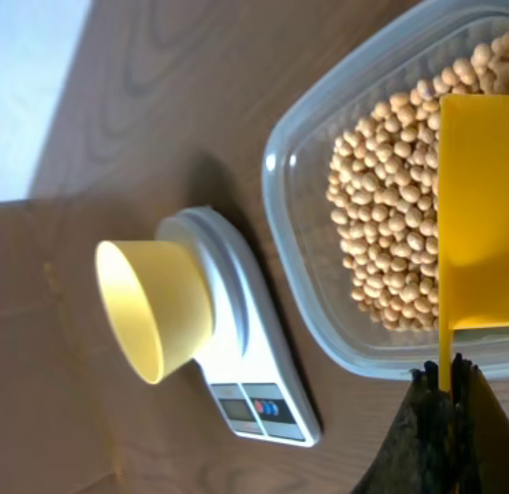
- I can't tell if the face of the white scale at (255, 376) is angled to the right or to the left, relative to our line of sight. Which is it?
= left
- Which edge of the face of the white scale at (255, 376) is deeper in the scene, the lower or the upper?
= lower
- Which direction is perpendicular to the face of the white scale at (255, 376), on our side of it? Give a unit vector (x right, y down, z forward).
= (-0.81, 0.33, -0.48)
